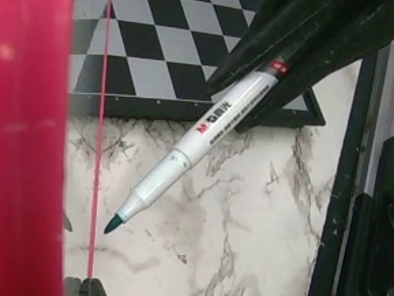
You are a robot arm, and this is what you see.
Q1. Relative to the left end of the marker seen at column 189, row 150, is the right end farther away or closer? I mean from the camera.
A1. Farther away.

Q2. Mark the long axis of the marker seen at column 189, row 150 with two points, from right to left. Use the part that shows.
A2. column 282, row 60 and column 105, row 233

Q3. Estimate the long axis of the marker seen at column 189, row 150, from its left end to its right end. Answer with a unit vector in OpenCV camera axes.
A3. (0.65, -0.65, 0.39)

